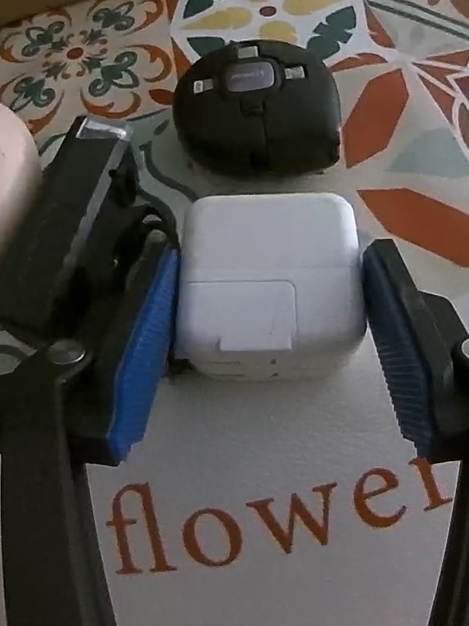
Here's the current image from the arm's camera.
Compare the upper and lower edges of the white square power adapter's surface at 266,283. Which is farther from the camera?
the upper edge
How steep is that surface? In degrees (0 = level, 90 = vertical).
4 degrees
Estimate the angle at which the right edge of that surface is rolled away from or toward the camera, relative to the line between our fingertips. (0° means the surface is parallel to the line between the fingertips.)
1 degree toward the camera
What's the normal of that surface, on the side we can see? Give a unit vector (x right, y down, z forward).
[-0.07, -0.31, -0.95]
